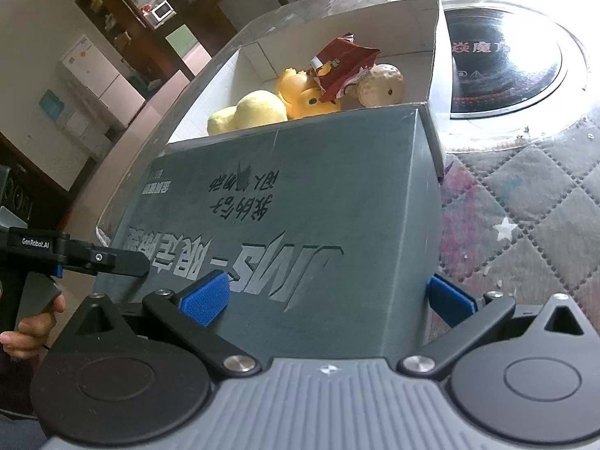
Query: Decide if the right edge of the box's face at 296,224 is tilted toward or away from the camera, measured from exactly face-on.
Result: toward
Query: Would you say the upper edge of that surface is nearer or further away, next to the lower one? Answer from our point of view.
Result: further away
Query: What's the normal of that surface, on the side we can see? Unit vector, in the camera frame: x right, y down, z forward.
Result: [-0.50, -0.45, -0.74]
